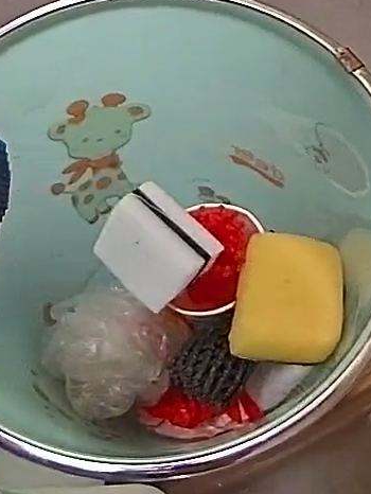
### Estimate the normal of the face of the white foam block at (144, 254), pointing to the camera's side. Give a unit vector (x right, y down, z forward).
(-0.59, 0.46, -0.67)

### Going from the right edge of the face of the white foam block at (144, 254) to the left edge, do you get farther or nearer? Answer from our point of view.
farther

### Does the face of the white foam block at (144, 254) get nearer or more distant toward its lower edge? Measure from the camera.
more distant

